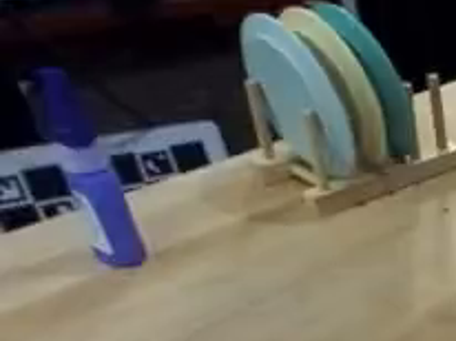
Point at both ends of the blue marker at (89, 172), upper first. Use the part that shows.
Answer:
(46, 69) and (128, 267)
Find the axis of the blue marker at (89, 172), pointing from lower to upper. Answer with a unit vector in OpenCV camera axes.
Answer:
(-0.22, -0.93, -0.29)
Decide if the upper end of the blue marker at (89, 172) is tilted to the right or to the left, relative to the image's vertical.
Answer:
to the left
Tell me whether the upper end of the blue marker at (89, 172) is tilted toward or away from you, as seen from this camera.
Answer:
toward me
